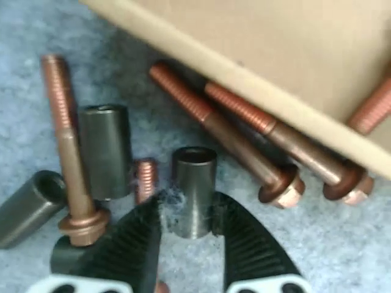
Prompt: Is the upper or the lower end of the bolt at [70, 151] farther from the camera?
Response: the lower end

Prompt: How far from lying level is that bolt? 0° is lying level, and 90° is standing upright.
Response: 6 degrees

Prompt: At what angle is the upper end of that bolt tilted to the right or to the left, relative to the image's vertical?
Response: to the left by 10 degrees

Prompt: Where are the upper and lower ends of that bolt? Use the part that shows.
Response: [52, 54] and [86, 245]

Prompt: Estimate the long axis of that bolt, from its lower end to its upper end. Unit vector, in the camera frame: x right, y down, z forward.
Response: (-0.08, -0.98, -0.21)

